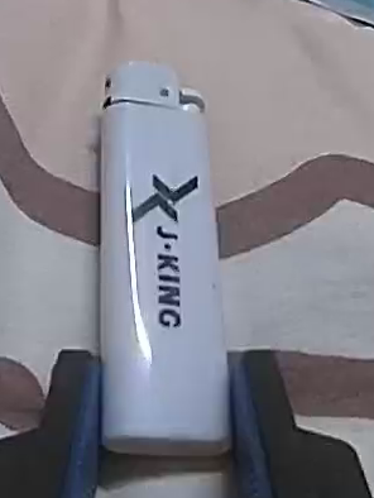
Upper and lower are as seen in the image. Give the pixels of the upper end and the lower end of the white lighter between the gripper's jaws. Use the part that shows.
(146, 61) and (174, 456)
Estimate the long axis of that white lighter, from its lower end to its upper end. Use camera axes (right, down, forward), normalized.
[-0.08, -0.82, 0.56]
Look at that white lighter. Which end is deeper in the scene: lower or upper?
Upper
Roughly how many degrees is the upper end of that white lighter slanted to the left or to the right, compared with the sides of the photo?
4 degrees left
